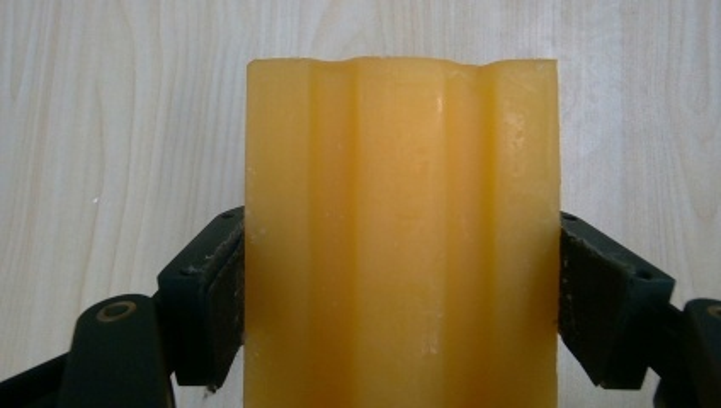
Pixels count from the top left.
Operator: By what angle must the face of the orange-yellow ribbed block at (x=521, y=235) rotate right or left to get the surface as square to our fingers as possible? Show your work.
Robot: Normal (right, down, forward): x=-0.01, y=-0.01, z=-1.00
Fingers: x=0.00, y=-0.30, z=0.95
Result: Turn it 1 degree right
